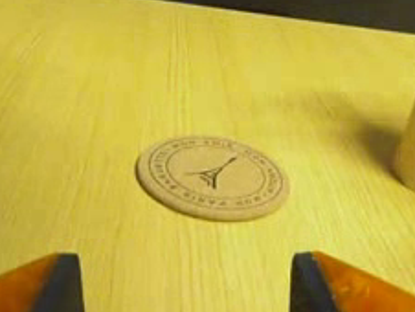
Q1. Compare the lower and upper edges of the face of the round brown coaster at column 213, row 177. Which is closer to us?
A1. Lower.

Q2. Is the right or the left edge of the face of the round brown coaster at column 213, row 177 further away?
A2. Right.

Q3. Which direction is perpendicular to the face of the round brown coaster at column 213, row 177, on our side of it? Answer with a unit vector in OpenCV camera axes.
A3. [0.20, -0.81, -0.55]

